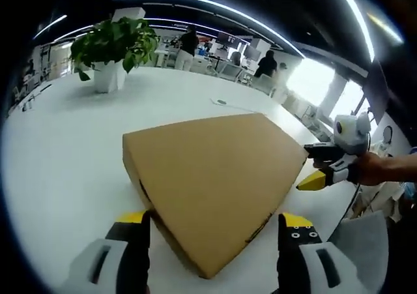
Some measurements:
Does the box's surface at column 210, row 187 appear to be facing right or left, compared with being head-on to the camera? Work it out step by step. Normal (right, down, forward): [0.31, -0.72, -0.62]
Result: right
